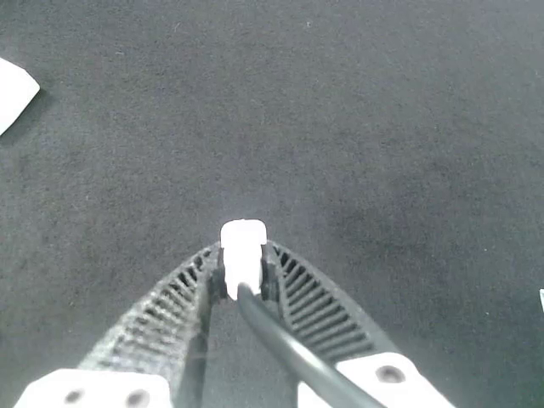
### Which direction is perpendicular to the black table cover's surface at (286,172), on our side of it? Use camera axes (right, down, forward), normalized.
[0.04, -0.33, -0.94]

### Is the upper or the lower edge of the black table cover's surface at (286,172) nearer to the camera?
Lower.

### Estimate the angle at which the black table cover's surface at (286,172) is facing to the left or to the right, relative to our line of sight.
Right by 5°.

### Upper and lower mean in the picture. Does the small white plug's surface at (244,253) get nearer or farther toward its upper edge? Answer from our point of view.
Farther.

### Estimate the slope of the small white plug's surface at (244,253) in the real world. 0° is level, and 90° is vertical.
20°.

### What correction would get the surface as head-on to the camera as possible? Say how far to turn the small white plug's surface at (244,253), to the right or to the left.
Turn it left by 1°.

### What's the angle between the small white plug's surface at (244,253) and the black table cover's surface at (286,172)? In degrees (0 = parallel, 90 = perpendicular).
20°.

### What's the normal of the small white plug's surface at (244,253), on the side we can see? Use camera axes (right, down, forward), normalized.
[0.07, -0.63, -0.77]

